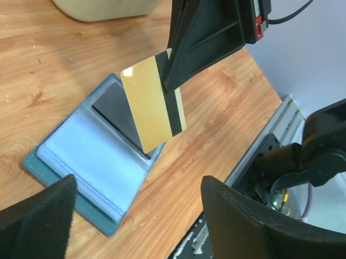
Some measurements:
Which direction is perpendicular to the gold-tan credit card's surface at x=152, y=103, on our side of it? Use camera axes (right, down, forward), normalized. (0.61, 0.31, -0.73)
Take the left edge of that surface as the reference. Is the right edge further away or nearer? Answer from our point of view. further away
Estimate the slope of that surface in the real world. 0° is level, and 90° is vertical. 42°
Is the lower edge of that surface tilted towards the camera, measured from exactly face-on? no
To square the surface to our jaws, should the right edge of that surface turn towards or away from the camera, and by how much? turn it 32° towards the camera
